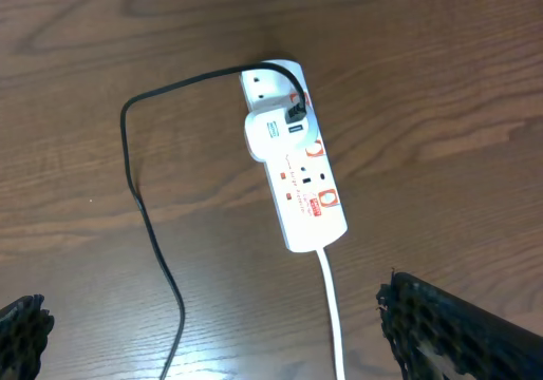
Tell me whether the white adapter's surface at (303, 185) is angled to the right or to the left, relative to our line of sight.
To the right.

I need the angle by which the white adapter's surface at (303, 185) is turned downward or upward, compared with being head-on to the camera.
3° upward.

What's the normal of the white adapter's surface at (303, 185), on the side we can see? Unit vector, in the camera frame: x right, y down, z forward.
x=0.13, y=-0.03, z=-0.99

